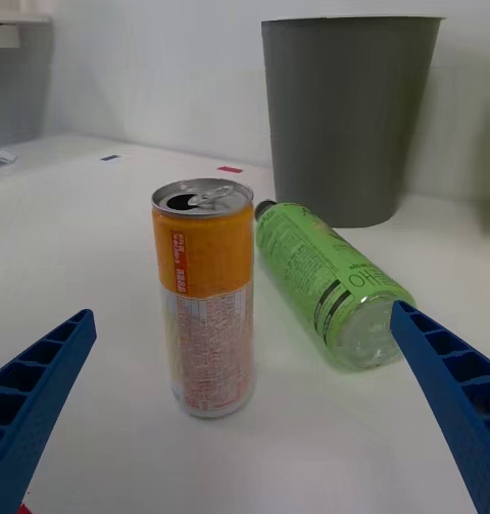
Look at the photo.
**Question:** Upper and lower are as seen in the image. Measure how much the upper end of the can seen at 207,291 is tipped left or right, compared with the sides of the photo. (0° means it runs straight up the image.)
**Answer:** left by 2°

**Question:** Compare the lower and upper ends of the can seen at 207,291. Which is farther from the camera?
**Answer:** lower

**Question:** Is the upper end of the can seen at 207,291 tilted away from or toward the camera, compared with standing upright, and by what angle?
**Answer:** away by 1°

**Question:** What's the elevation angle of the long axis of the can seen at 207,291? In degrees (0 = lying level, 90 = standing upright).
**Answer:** 89°

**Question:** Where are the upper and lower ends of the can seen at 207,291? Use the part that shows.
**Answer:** 202,178 and 212,417

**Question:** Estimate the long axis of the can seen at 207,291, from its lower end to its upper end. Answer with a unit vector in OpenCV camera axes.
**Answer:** [0.00, -0.87, -0.49]

